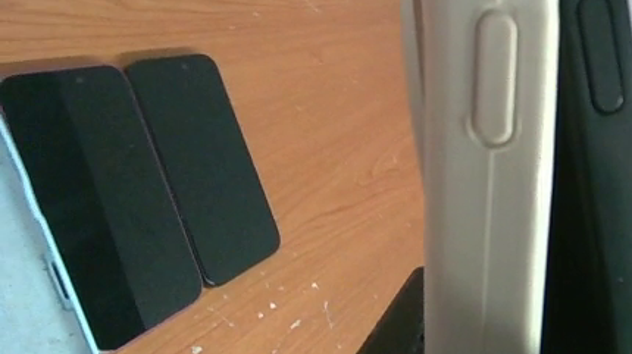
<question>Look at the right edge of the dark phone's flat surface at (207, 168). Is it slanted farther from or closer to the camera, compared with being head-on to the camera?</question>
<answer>Farther</answer>
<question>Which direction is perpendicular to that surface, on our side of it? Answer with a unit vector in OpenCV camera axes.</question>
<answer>x=0.75, y=-0.26, z=-0.61</answer>
